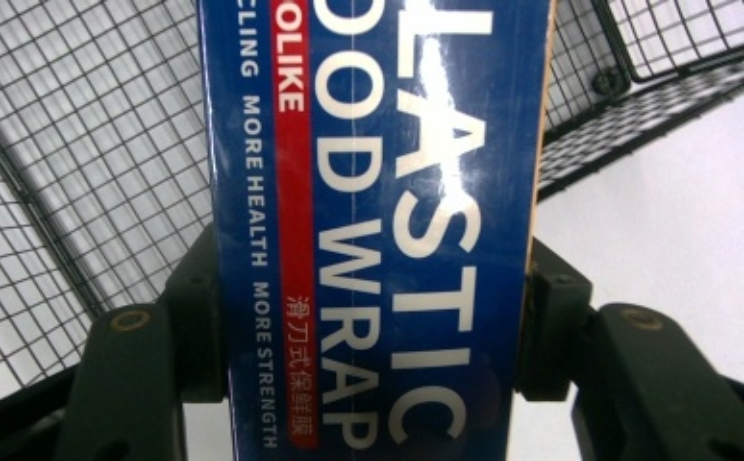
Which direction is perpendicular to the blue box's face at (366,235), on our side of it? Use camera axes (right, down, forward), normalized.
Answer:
(0.12, 0.25, -0.96)
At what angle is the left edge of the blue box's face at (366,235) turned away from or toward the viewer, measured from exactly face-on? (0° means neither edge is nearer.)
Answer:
toward by 7°
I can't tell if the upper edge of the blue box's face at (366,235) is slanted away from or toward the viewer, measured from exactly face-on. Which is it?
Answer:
toward
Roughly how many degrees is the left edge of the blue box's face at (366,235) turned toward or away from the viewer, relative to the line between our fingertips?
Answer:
toward by 2°
